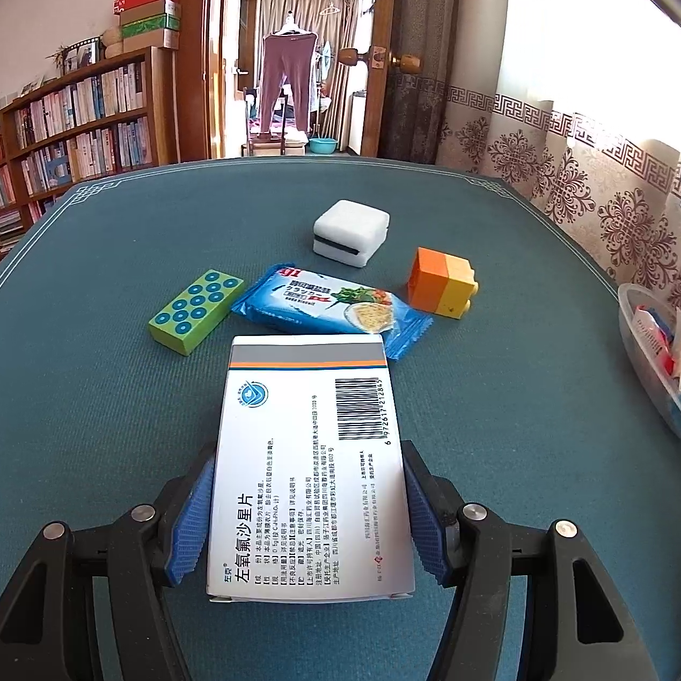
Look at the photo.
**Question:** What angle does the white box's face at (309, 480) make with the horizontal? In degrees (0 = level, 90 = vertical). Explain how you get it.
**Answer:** Normal (right, down, forward): x=0.08, y=-0.64, z=-0.76
Up: x=0.12, y=-0.68, z=-0.72
Result: 4 degrees.

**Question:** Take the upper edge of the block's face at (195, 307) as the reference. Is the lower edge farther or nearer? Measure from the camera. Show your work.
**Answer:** Normal (right, down, forward): x=0.13, y=-0.69, z=-0.72
Result: Nearer.

